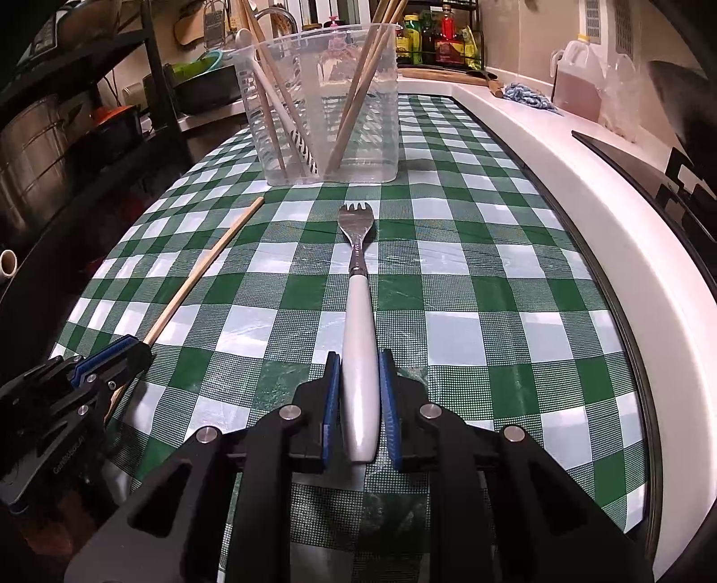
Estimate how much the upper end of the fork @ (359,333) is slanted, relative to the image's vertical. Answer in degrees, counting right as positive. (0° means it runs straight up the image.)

-2

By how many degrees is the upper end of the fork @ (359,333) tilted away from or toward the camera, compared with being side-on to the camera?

45° away from the camera

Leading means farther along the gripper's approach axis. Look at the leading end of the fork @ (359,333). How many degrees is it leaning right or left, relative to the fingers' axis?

2° left

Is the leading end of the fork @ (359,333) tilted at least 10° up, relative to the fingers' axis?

yes

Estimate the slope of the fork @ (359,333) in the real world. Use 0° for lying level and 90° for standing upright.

3°

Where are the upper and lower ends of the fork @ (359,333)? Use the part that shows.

(354,203) and (363,462)

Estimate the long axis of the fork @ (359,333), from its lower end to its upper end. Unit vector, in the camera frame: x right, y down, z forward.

[-0.03, -0.73, 0.69]

